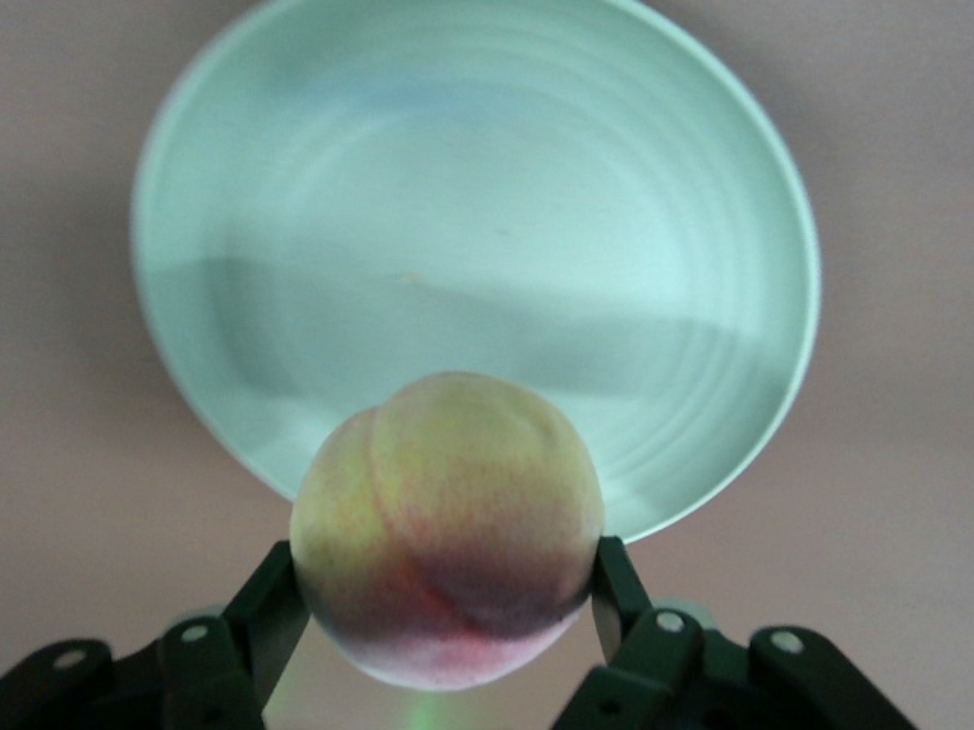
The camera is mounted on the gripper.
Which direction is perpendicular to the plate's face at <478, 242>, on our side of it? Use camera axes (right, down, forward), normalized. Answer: (-0.13, 0.52, -0.84)
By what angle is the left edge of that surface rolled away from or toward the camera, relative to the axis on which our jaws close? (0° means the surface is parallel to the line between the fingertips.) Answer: 8 degrees away
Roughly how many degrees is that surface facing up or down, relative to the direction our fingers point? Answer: 25 degrees down
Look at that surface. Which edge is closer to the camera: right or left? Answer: right
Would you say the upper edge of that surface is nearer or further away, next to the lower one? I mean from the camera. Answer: nearer
